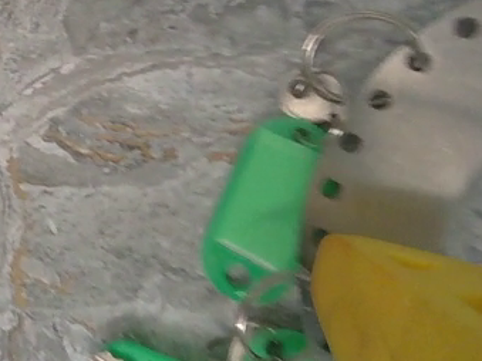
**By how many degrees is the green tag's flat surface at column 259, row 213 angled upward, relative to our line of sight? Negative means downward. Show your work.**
Normal (right, down, forward): [-0.15, 0.17, -0.97]
Result: -13

